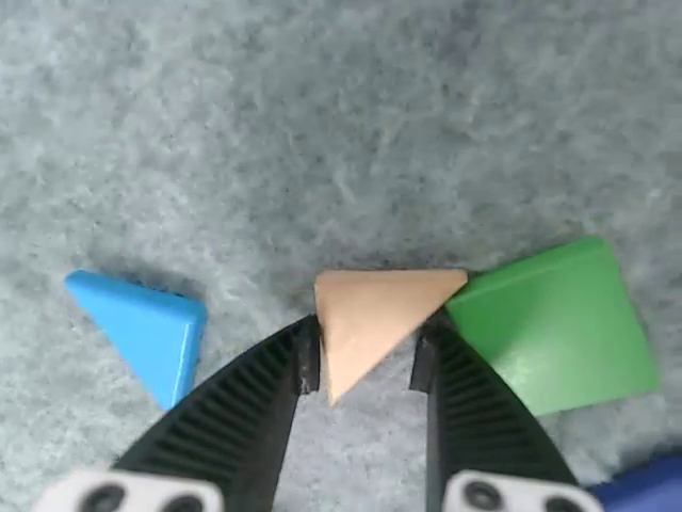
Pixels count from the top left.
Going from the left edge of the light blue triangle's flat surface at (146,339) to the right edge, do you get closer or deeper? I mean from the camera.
closer
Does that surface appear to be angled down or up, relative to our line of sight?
down
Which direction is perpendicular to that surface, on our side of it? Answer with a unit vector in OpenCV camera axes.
[-0.16, 0.34, -0.93]
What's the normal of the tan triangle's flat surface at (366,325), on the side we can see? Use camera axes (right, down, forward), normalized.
[-0.16, 0.24, -0.96]
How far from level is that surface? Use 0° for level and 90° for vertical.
6 degrees
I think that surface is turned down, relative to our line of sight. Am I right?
yep
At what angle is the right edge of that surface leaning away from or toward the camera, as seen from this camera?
toward by 7 degrees
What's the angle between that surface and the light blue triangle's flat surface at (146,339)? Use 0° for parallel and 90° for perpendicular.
6 degrees
